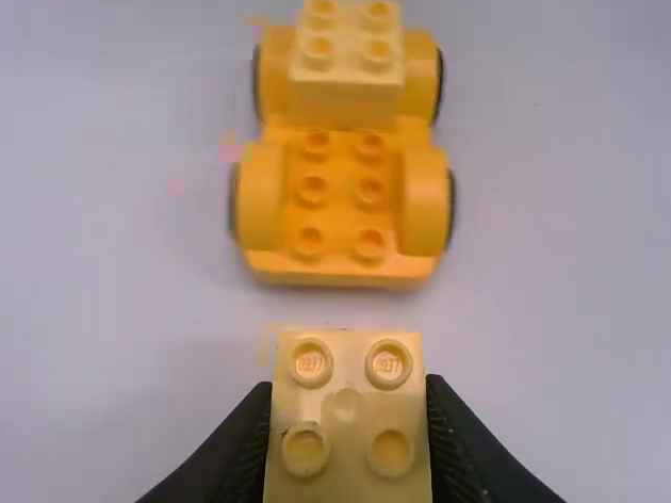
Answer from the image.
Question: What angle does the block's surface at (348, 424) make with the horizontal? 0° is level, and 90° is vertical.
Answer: 2 degrees

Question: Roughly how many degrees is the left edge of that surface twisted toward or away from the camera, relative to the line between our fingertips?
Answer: 1 degree toward the camera

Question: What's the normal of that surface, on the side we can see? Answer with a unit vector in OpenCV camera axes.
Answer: [-0.02, -0.38, -0.92]

